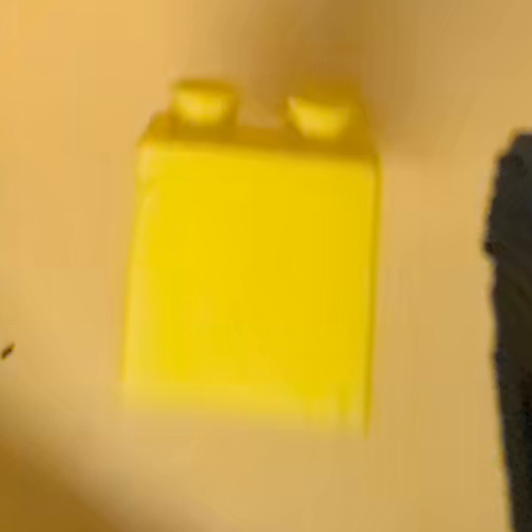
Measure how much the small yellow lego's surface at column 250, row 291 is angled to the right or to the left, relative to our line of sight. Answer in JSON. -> {"direction": "left", "degrees": 4}
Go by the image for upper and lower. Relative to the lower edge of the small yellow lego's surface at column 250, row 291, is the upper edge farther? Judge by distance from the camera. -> No
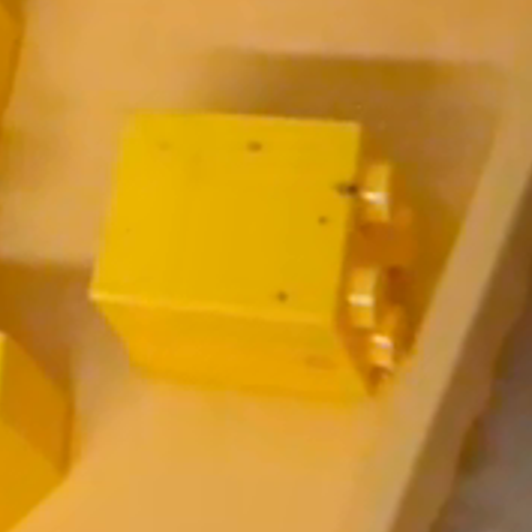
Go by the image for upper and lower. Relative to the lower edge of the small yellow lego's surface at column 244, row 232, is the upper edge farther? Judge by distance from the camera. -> Yes
